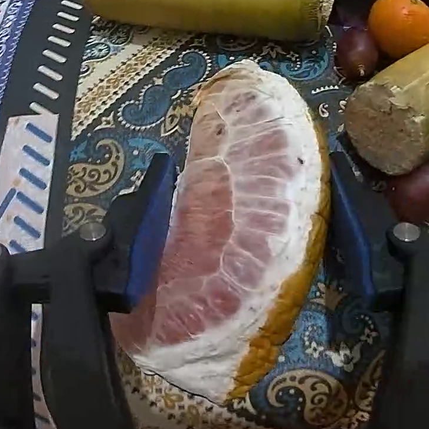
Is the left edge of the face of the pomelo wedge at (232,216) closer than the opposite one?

No

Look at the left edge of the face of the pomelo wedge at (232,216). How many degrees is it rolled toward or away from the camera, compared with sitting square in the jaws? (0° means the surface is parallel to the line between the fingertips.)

22 degrees away from the camera

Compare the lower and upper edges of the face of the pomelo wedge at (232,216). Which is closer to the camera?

The lower edge

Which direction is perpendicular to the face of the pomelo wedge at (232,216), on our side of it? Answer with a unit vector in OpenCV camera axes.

(-0.43, -0.35, -0.83)

